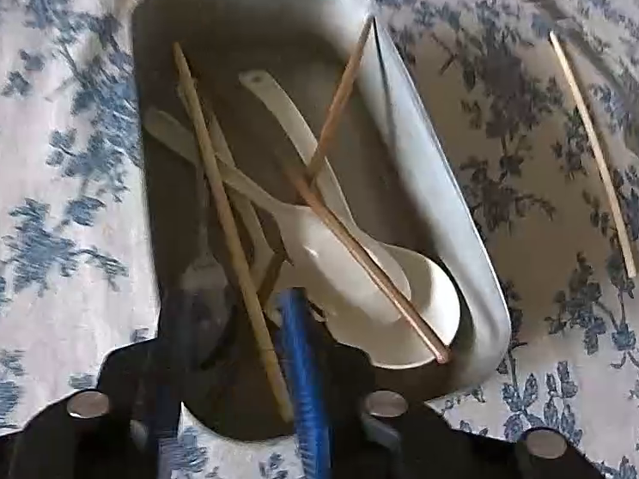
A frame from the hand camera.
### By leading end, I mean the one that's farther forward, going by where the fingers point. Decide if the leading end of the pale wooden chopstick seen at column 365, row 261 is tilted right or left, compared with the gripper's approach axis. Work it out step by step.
Ends: upper column 280, row 162; lower column 449, row 361
Axis, lower to upper (right, down, forward): [-0.60, -0.72, 0.34]
Fingers: [-0.16, -0.38, 0.91]
Result: left

